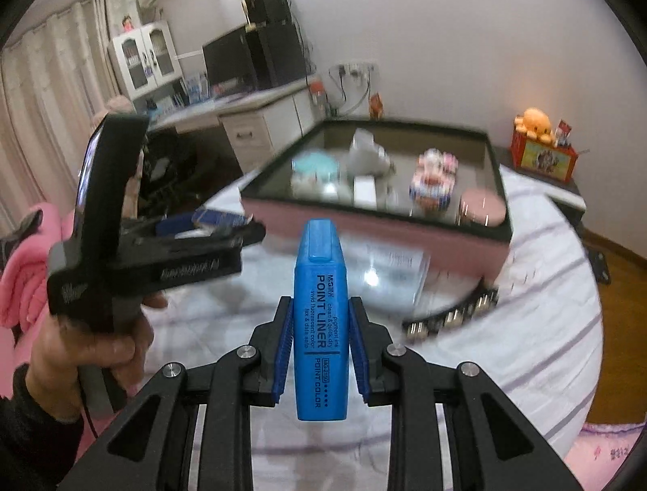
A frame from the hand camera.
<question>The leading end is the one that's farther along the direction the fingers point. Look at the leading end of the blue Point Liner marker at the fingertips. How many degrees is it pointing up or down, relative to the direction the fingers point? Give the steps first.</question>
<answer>Ends: upper (x=320, y=219); lower (x=320, y=420)
Axis, lower to upper (right, down, forward): [0.00, -0.91, 0.42]
Fingers: [-0.02, -0.27, 0.96]
Result: up by 50°</answer>
